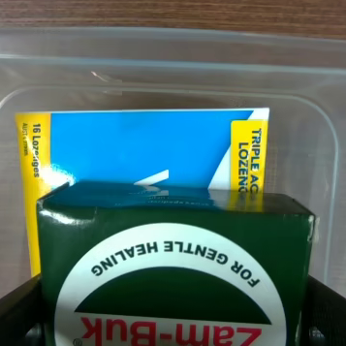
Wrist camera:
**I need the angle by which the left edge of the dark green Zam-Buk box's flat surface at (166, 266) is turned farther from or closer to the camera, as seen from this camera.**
farther by 5°

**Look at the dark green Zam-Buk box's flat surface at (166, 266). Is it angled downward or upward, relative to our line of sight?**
down

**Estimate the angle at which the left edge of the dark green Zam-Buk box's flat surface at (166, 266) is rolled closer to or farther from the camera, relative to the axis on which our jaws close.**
farther by 2°

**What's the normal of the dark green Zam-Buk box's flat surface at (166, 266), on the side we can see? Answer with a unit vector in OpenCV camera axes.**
x=-0.07, y=0.15, z=-0.99

